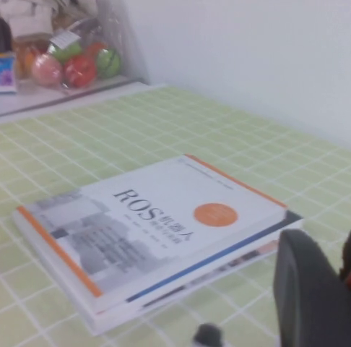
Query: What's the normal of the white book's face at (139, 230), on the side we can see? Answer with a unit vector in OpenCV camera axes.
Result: (0.04, -0.89, -0.46)
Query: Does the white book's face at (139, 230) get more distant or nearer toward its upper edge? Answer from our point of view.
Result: More distant
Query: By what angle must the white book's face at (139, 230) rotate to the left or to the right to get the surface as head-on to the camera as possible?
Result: 0°
